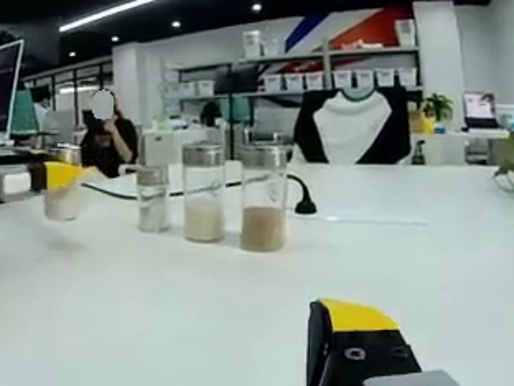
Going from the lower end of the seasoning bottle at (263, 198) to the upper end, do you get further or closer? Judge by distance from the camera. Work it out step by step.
Ends: upper (264, 144); lower (260, 251)
Axis, lower to upper (right, down, forward): x=0.02, y=-0.98, z=-0.20
Result: closer
